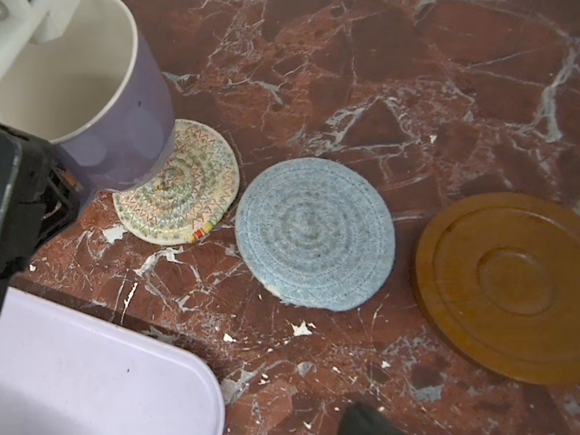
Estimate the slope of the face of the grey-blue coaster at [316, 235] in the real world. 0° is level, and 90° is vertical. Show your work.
Normal (right, down, forward): x=0.07, y=-0.31, z=-0.95
Up: x=0.07, y=-0.32, z=-0.95
Result: 0 deg
